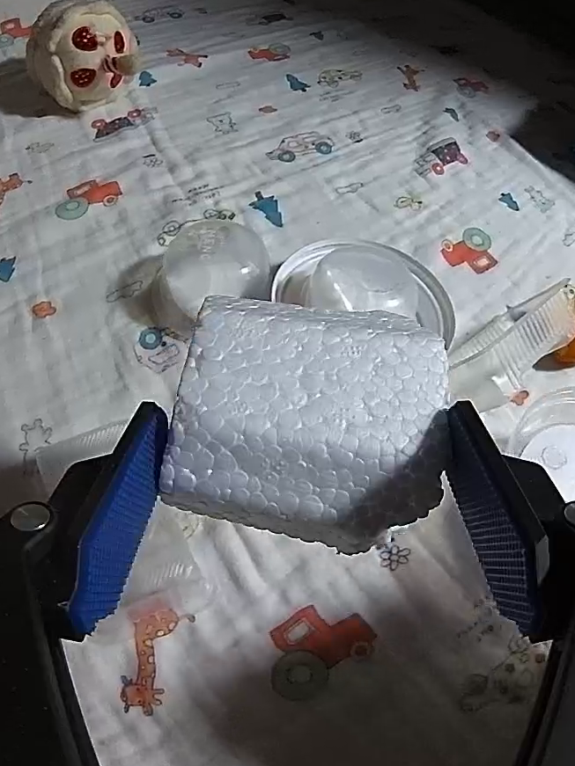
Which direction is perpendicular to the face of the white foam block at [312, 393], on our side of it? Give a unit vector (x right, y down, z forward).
x=0.04, y=-0.44, z=-0.90
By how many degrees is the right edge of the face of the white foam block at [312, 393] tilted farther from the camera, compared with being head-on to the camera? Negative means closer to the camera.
5
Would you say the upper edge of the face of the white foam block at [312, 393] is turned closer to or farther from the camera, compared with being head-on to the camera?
Farther
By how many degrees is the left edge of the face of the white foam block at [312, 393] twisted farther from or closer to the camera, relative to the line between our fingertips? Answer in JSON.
{"direction": "closer", "degrees": 3}
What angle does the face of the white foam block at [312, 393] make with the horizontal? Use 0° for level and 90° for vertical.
5°
